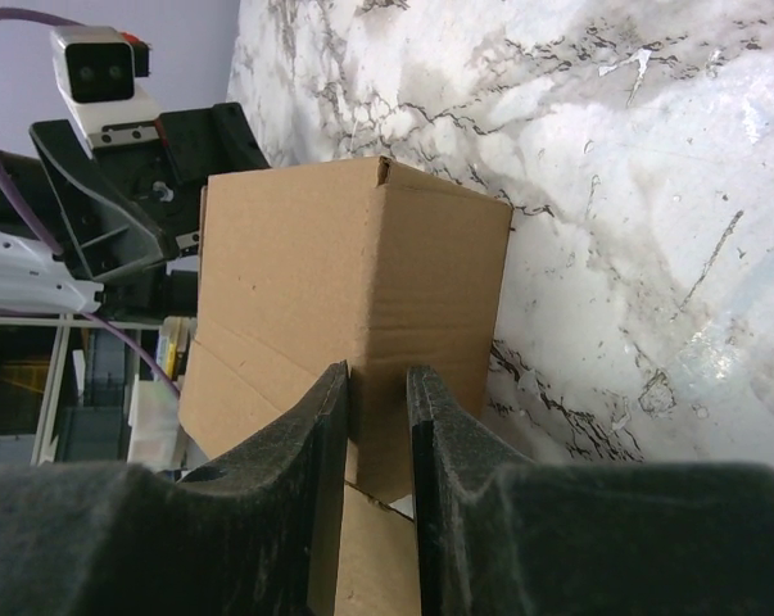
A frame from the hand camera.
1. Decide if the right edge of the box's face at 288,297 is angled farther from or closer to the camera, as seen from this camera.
Closer to the camera
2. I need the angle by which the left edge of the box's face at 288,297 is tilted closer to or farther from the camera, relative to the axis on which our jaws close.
Farther from the camera by 54 degrees
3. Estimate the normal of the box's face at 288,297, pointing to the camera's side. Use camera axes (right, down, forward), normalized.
x=-0.81, y=-0.04, z=-0.58
